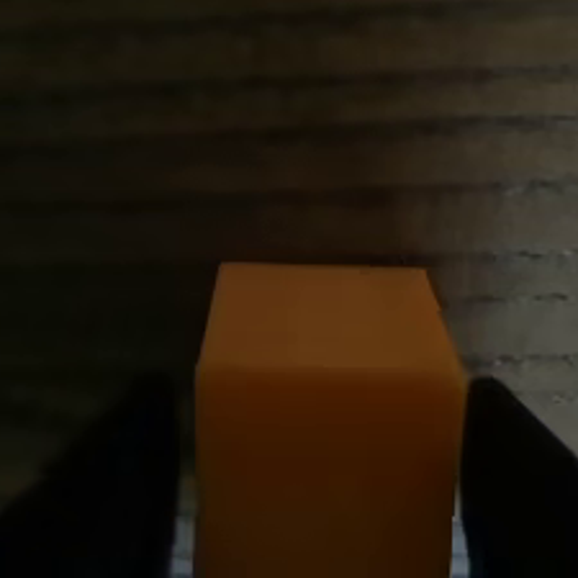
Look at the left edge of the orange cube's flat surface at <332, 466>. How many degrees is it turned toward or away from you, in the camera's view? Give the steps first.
Normal (right, down, forward): [0.05, 0.31, -0.95]
Result: Toward by 6 deg.

